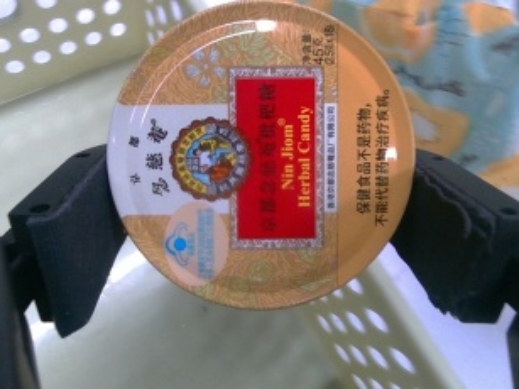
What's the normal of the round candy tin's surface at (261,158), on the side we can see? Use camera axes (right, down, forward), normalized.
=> (0.08, 0.00, -1.00)
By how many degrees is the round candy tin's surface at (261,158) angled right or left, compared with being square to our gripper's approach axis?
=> 0°
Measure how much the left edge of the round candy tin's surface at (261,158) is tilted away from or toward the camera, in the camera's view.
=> 5° toward
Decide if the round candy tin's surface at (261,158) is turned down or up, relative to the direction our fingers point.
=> up
